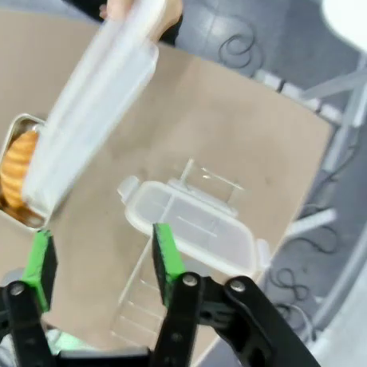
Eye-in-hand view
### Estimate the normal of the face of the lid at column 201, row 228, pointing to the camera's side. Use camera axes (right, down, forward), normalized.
[0.43, -0.84, -0.33]

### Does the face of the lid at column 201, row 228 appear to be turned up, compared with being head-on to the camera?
yep

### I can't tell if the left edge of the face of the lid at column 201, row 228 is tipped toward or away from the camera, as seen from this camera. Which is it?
toward

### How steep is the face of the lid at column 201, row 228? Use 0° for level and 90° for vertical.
78°

